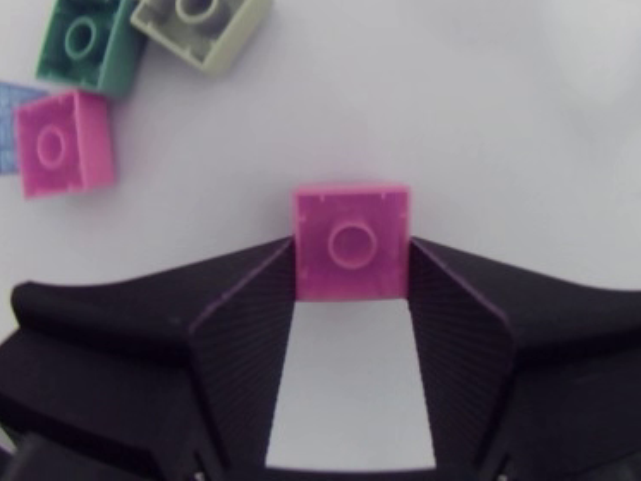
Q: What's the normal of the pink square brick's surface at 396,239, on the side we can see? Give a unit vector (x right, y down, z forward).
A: (-0.04, 0.23, -0.97)
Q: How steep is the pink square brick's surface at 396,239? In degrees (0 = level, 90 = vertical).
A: 0 degrees
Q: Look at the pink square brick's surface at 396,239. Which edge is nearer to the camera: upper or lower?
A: upper
